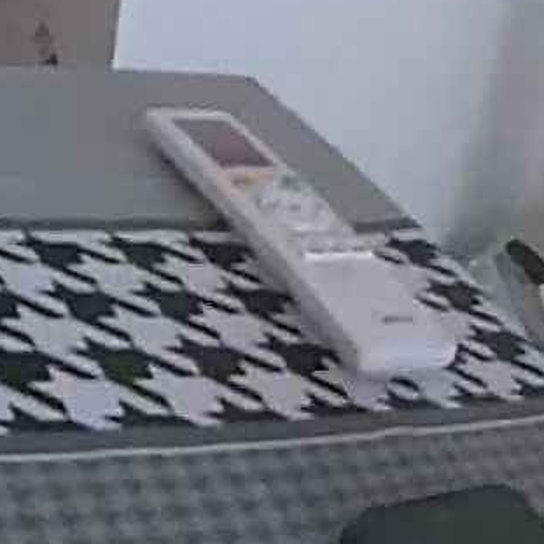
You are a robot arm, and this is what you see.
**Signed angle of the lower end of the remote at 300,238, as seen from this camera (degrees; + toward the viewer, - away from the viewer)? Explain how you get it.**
Ends: lower 430,388; upper 159,98
Axis, upper to lower (right, down, forward): x=0.50, y=0.53, z=-0.69
Result: 45

